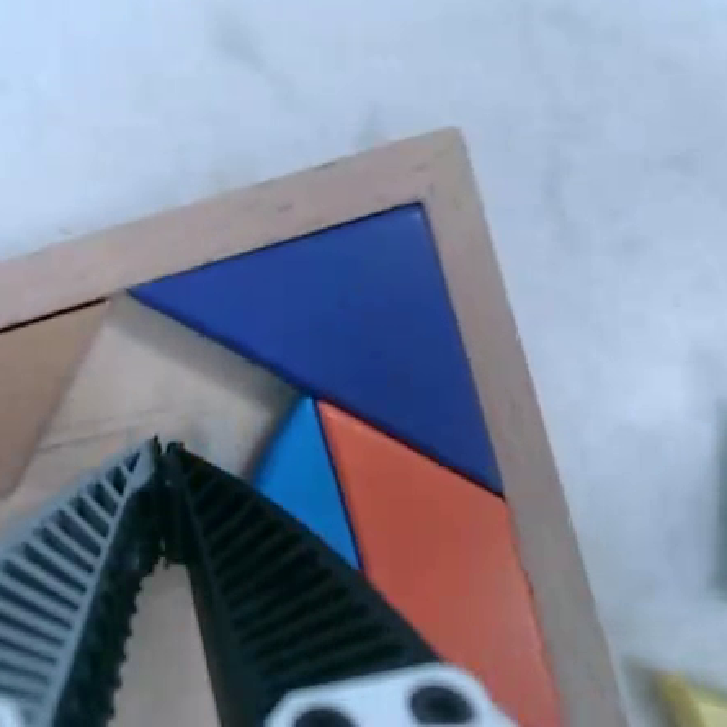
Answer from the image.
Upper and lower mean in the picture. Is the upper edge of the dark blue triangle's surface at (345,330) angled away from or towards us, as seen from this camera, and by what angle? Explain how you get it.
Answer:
Normal (right, down, forward): [0.27, 0.05, -0.96]
Result: 0°.
